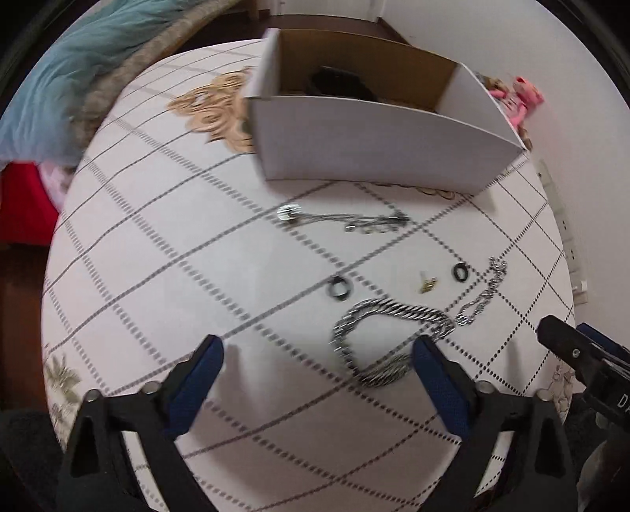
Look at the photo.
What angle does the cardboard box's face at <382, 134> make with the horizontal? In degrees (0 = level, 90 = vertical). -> 88 degrees
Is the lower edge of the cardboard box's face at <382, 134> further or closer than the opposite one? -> further
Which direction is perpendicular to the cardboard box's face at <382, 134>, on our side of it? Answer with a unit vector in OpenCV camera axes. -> (0.05, 0.96, -0.28)
